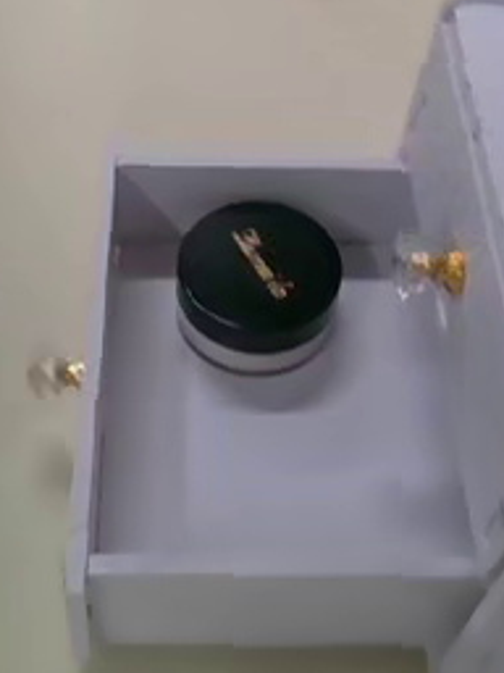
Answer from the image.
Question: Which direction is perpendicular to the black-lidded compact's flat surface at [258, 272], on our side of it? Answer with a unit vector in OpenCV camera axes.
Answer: [0.05, -0.49, -0.87]

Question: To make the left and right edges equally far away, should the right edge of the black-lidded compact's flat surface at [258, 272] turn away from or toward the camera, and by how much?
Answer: turn it 4 degrees toward the camera

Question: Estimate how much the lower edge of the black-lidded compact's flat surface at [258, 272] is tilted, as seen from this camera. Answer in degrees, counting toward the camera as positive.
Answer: 33

